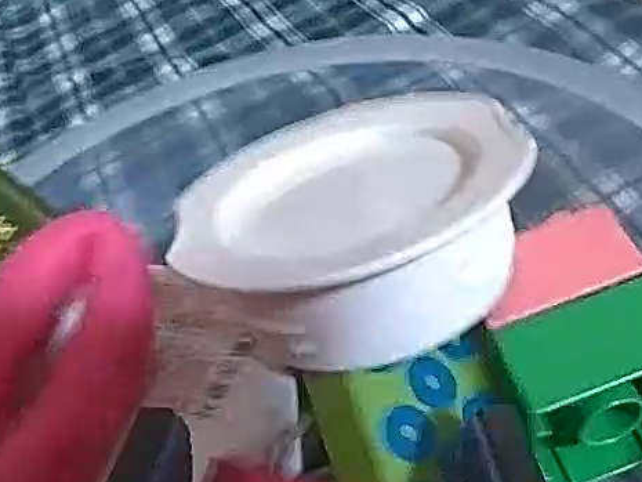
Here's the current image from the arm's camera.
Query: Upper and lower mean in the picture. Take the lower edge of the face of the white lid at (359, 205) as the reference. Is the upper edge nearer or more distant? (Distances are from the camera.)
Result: More distant
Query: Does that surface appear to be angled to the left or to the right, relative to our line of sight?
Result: Left
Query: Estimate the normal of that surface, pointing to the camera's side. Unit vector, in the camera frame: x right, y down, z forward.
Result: (-0.28, -0.85, -0.44)
